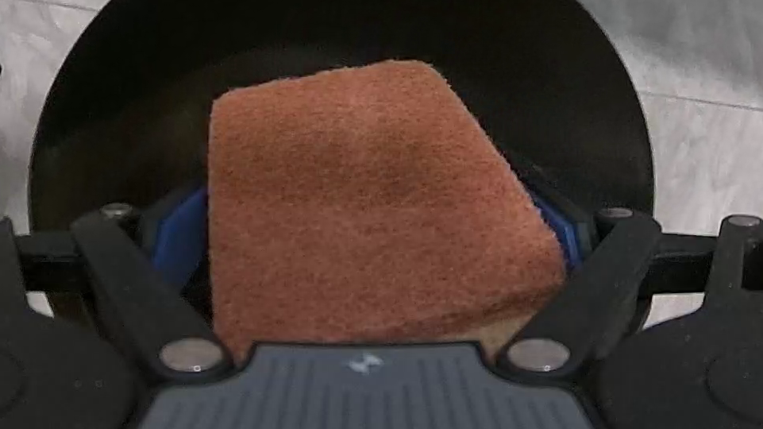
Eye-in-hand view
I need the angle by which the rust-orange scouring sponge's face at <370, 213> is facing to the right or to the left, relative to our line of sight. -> 4 degrees to the left.
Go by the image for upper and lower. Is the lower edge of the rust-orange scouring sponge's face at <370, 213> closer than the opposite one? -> Yes.
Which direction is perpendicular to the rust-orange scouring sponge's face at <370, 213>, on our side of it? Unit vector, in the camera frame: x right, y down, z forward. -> [-0.04, -0.69, -0.72]
